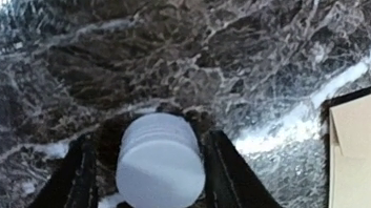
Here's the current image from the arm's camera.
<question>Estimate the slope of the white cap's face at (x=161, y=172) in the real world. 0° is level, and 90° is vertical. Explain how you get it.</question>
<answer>Normal (right, down, forward): (0.08, 0.28, -0.96)
Up: (0.12, 0.30, -0.95)
Result: 3 deg.</answer>
